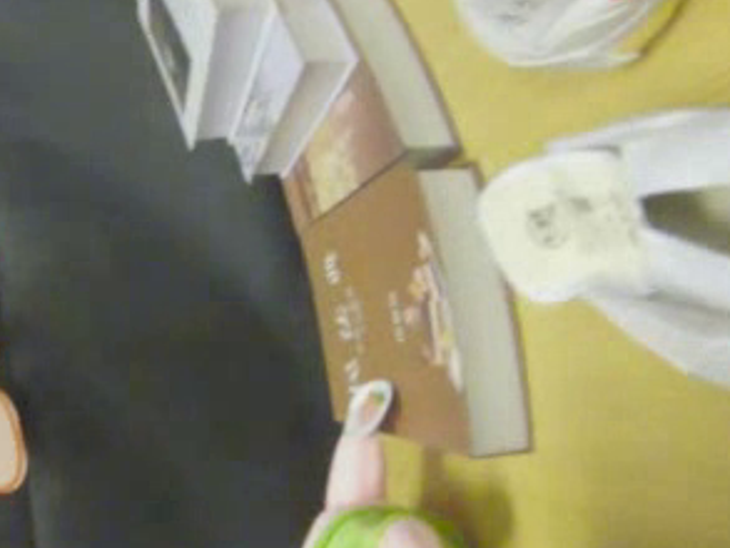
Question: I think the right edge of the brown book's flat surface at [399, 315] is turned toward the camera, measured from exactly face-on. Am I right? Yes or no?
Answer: Yes

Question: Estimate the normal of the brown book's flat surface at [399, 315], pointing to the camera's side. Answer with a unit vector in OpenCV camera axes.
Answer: [-0.95, 0.10, -0.31]

